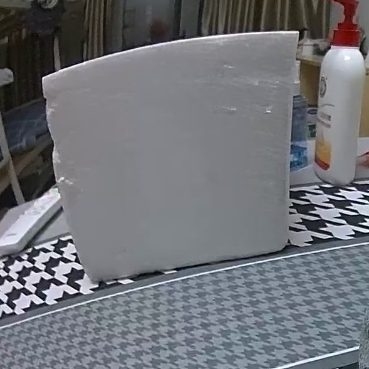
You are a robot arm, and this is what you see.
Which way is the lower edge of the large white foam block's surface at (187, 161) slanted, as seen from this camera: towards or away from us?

Away

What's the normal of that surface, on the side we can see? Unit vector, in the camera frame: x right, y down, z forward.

[-0.12, 0.38, -0.92]

